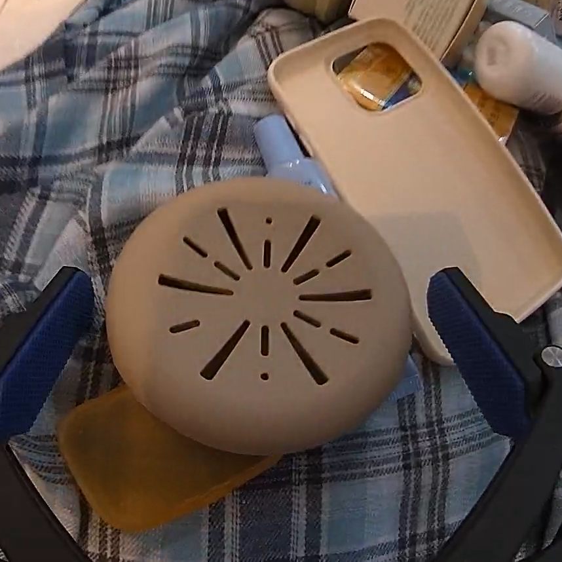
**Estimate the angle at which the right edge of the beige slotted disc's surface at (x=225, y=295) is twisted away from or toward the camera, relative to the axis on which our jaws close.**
5° away from the camera

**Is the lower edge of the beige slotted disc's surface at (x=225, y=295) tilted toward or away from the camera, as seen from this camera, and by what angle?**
23° toward the camera

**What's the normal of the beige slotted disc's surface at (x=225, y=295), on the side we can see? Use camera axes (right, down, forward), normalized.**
x=0.14, y=-0.43, z=-0.89

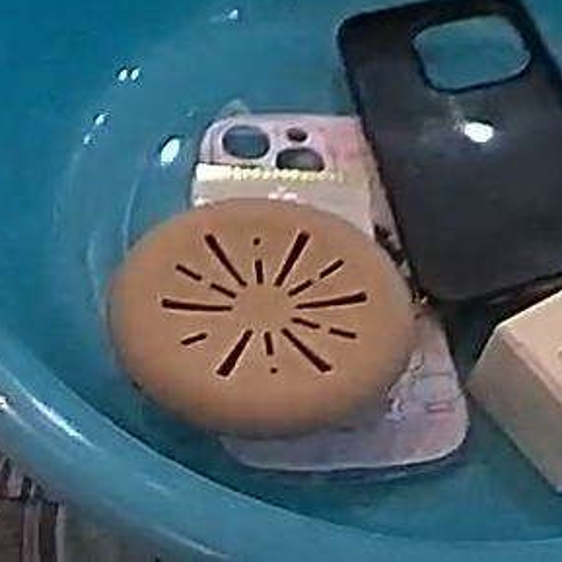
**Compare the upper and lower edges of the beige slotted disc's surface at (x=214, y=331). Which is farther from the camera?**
the upper edge

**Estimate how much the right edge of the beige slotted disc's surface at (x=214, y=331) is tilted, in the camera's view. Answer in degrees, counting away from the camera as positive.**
5

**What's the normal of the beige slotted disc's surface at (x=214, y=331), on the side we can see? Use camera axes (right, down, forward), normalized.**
x=0.11, y=-0.50, z=-0.86

